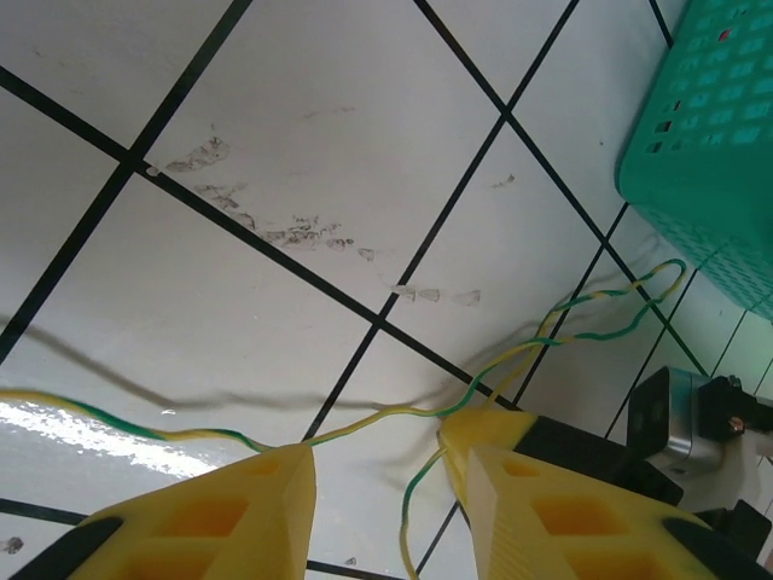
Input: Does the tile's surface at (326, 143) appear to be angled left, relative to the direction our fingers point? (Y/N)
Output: N
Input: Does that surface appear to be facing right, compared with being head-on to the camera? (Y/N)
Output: Y
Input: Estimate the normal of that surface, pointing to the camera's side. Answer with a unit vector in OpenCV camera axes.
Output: x=0.53, y=0.23, z=-0.82
